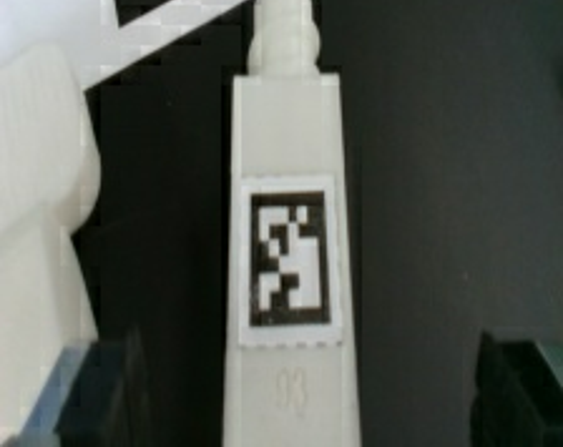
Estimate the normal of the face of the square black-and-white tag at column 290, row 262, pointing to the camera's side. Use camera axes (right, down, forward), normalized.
[-0.01, -0.40, -0.92]

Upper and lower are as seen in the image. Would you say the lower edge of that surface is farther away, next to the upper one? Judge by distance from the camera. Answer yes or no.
No.

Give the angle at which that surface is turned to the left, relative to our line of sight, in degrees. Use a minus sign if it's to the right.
-1

